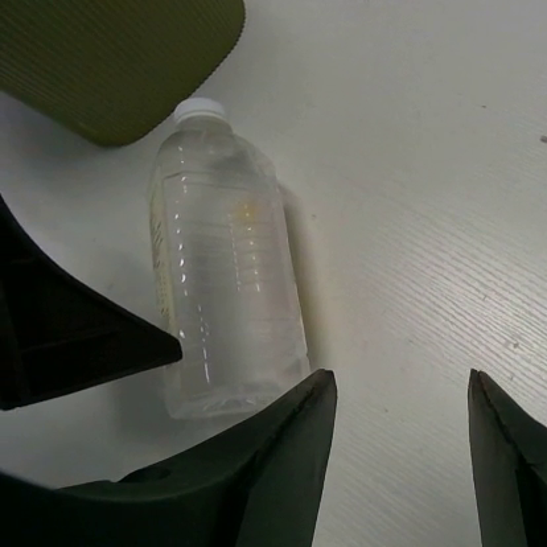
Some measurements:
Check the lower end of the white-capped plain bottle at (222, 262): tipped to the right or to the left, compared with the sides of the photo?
To the right.
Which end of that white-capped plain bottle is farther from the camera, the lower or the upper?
The upper end.
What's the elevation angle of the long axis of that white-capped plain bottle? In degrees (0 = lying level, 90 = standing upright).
2°.
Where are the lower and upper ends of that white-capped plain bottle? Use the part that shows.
(245, 413) and (199, 98)
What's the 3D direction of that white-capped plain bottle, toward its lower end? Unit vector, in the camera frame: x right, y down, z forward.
x=0.14, y=0.89, z=-0.43
